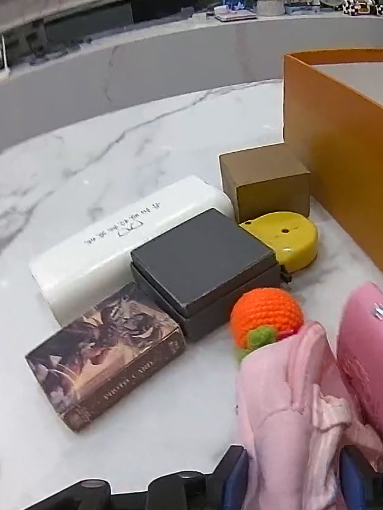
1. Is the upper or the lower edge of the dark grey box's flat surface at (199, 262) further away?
Upper.
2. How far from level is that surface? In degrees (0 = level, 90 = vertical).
3 degrees.
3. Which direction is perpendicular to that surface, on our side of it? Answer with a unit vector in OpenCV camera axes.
x=-0.16, y=-0.72, z=-0.67
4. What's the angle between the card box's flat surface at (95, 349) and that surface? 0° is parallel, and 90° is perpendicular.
0 degrees.
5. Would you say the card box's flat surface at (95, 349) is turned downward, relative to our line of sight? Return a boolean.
False
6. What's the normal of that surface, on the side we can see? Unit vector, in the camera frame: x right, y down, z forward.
x=-0.15, y=-0.73, z=-0.67
